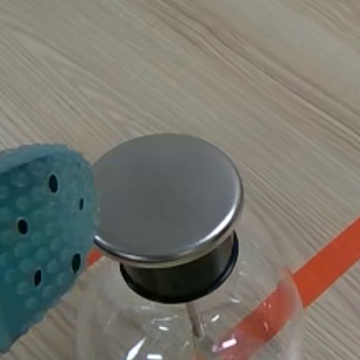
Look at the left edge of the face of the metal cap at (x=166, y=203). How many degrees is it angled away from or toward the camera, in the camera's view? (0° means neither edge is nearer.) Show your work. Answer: Normal (right, down, forward): x=-0.13, y=-0.59, z=-0.80
Result: 10° away from the camera.
